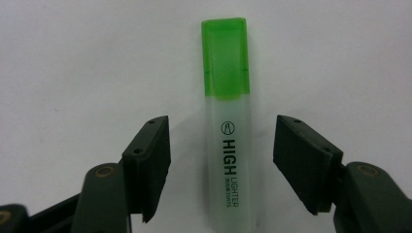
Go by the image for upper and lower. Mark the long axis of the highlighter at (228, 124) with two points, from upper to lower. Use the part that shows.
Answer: (224, 19) and (232, 232)
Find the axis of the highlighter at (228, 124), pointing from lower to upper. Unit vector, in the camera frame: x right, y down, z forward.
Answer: (-0.04, -1.00, -0.03)
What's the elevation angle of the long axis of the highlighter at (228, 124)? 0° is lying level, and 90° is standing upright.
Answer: 4 degrees
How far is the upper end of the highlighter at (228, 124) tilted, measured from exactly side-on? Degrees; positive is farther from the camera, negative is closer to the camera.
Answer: -5
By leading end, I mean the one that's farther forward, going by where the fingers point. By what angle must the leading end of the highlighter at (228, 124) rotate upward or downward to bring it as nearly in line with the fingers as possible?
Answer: turn it 74 degrees downward
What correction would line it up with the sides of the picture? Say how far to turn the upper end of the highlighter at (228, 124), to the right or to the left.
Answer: turn it 2 degrees to the right
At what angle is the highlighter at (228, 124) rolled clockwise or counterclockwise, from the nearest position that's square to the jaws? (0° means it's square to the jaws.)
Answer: 2 degrees counterclockwise
